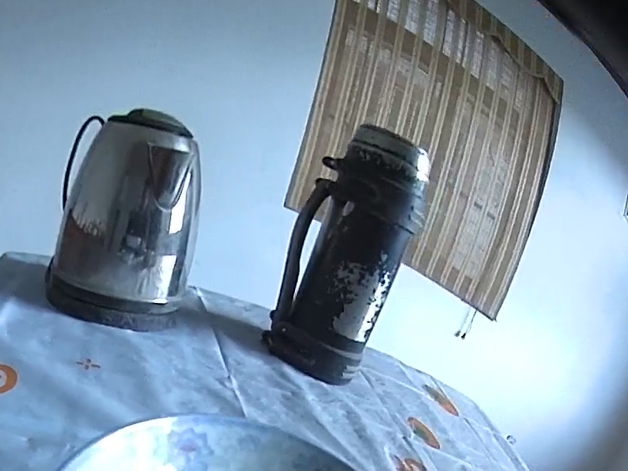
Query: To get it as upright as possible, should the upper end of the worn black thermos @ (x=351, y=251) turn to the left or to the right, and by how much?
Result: 0°.
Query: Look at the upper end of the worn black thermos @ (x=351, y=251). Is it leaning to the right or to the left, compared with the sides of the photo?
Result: Right.
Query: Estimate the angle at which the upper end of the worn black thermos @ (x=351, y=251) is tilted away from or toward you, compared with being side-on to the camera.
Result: Toward by 5°.
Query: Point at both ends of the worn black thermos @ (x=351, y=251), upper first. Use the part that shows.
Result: (x=390, y=131) and (x=301, y=372)
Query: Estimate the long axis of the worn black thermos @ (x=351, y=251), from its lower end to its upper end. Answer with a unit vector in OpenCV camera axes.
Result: [0.37, -0.93, -0.08]
